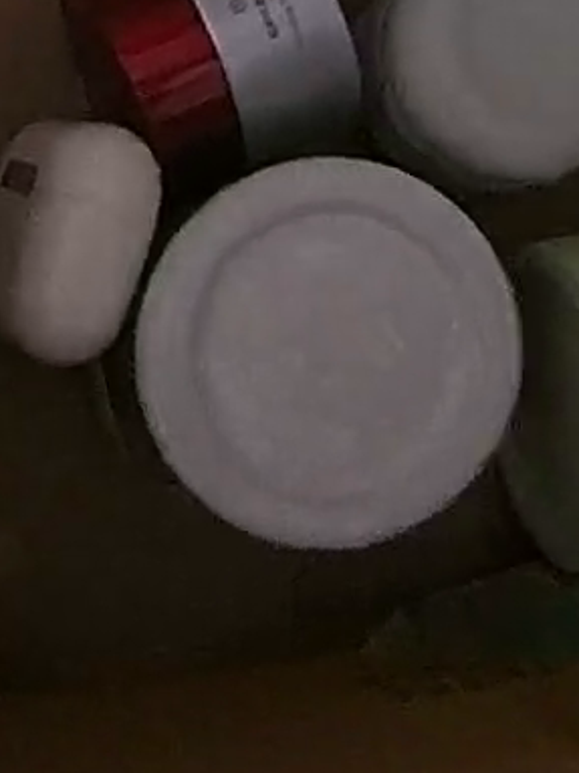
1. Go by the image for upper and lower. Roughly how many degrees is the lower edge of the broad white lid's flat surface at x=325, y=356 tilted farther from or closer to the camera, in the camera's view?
2 degrees farther from the camera.
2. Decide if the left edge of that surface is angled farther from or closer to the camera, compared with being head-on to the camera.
Closer to the camera.
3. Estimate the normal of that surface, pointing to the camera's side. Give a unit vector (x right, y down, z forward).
[0.24, 0.05, -0.97]
